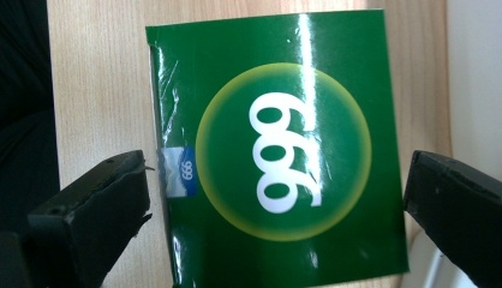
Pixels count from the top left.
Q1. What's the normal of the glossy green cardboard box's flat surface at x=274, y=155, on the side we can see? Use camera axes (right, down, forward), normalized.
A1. [0.02, 0.00, -1.00]

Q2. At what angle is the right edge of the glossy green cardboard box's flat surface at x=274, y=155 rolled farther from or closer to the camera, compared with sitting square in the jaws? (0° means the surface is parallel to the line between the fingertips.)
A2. 2° farther from the camera

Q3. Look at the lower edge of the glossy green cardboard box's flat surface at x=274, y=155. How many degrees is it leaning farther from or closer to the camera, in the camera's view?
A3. 2° farther from the camera

